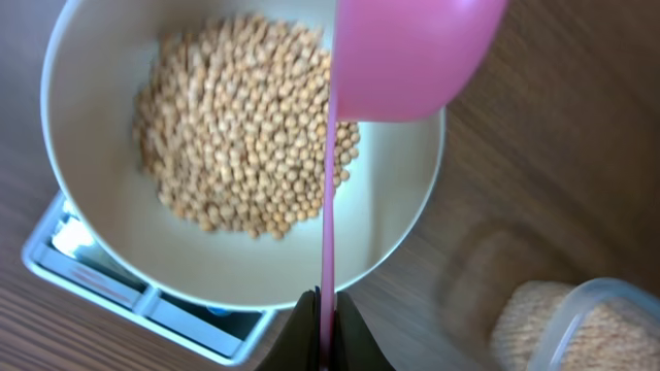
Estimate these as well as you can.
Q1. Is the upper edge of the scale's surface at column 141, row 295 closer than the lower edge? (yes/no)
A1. yes

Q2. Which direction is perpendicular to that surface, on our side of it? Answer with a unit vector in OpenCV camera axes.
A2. x=0.18, y=0.11, z=-0.98

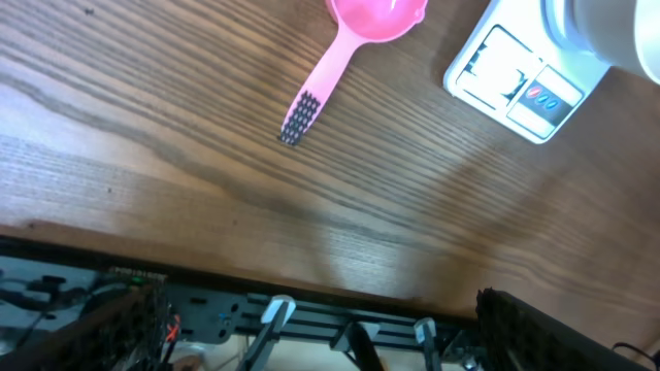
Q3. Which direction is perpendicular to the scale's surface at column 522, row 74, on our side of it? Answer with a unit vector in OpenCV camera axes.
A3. x=0.22, y=0.54, z=-0.81

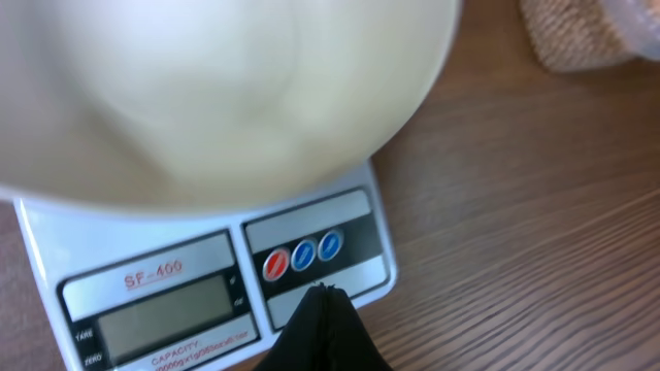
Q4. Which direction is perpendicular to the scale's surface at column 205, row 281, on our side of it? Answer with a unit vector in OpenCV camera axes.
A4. x=0.36, y=-0.03, z=-0.93

